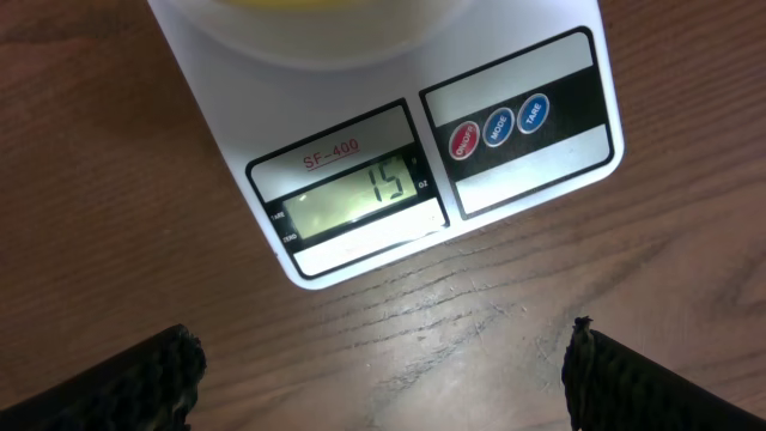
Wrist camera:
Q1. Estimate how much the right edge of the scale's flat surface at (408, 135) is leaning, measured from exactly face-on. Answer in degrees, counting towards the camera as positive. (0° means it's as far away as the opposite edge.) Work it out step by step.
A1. Normal (right, down, forward): [0.05, 0.31, -0.95]
Result: -7

